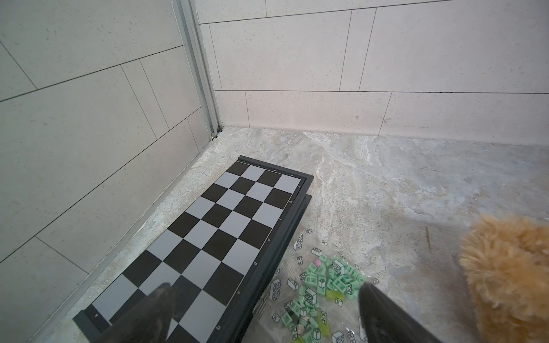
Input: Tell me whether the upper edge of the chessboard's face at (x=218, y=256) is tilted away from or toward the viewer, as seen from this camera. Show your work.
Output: Normal (right, down, forward): (-0.04, -0.78, -0.62)
Result: away
